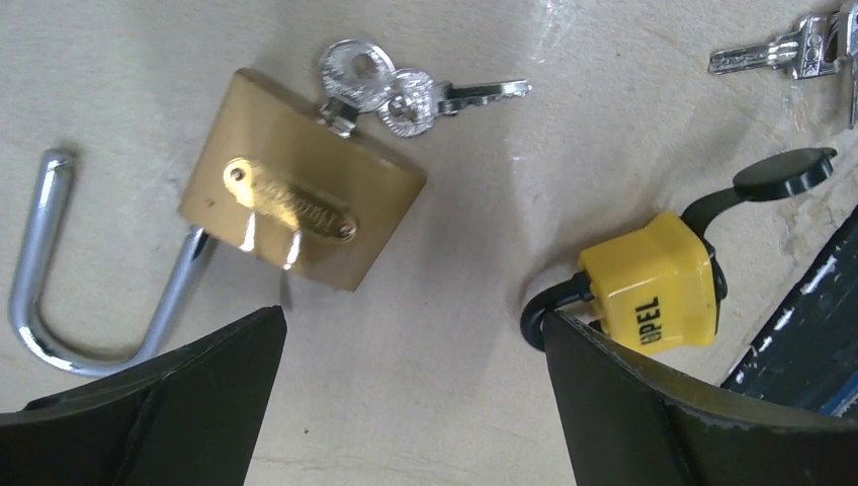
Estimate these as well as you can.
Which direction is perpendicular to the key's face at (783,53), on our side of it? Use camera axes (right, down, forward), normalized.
[0.03, 0.43, -0.90]
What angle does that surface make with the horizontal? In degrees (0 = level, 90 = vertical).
6 deg
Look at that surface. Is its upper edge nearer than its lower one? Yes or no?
yes
